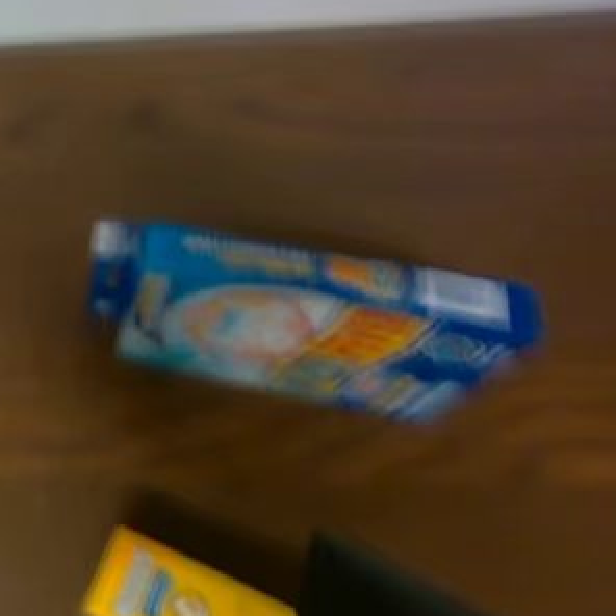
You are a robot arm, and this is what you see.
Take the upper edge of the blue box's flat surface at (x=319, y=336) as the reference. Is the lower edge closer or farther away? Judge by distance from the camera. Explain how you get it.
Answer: Normal (right, down, forward): x=-0.05, y=0.83, z=-0.56
Result: Farther away.
